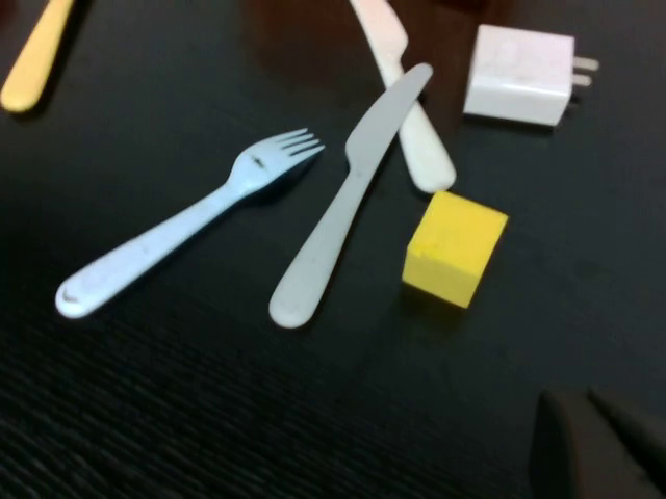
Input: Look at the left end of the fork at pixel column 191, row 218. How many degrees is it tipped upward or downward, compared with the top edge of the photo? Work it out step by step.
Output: Ends: left column 60, row 312; right column 312, row 130
Result: 36 degrees downward
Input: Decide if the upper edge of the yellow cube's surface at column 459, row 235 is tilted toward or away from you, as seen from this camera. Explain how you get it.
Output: Normal (right, down, forward): x=-0.04, y=-0.41, z=-0.91
Result: away from me
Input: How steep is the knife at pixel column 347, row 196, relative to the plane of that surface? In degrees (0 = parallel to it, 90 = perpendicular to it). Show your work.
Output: Ends: upper column 413, row 57; lower column 285, row 327
Axis, lower to upper (right, down, forward): x=0.38, y=-0.82, z=0.42
Other normal: x=-0.04, y=-0.41, z=-0.91
Result: 3 degrees
